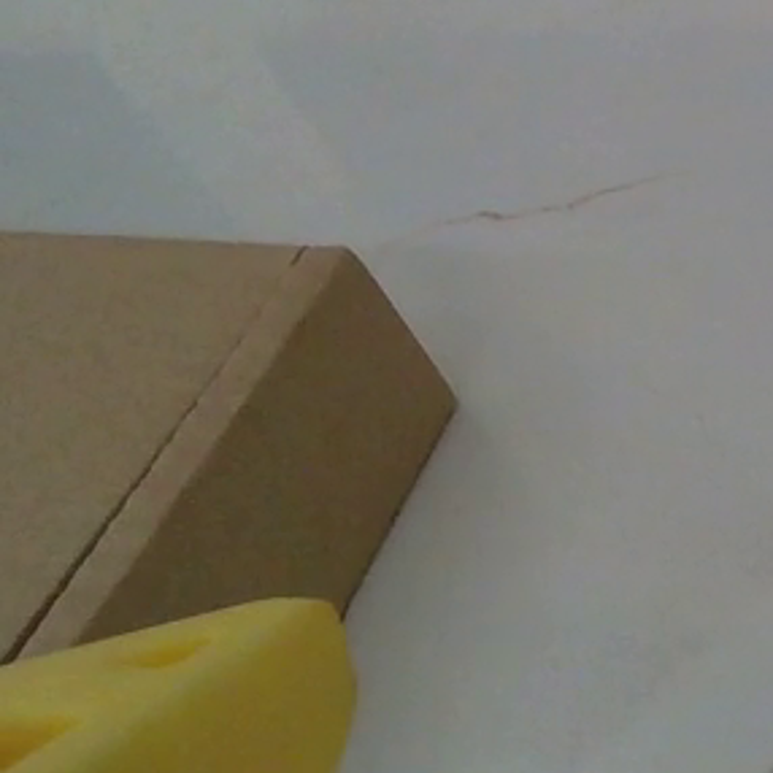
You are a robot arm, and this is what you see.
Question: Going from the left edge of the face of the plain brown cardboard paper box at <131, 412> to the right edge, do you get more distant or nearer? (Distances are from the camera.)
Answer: Nearer.

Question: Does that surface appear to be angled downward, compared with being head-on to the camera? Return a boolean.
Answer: False

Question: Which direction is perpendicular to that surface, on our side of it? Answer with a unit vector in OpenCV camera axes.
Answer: (-0.44, -0.59, -0.68)

